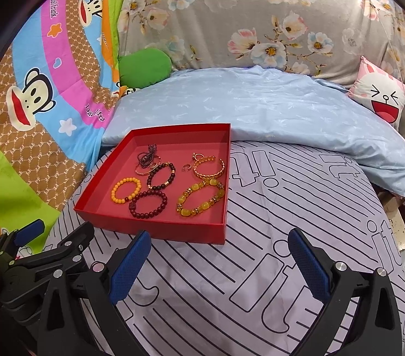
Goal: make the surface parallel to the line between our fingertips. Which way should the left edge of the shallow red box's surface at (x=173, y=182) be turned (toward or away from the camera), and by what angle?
turn it 3° toward the camera
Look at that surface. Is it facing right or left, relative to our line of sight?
left
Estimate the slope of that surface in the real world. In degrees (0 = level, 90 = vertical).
0°
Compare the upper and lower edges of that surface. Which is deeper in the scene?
upper
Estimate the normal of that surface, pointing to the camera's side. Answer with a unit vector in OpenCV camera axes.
(-0.12, -0.72, -0.68)
